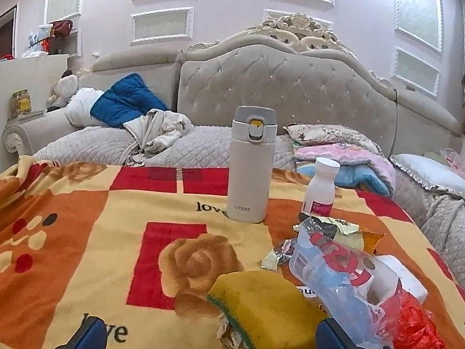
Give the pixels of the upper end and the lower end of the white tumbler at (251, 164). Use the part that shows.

(255, 106) and (246, 222)

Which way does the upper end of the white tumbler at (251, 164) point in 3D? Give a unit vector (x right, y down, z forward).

[0.05, -0.92, -0.38]

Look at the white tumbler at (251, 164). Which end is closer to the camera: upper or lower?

Upper.

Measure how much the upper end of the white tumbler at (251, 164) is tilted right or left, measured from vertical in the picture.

5° right.

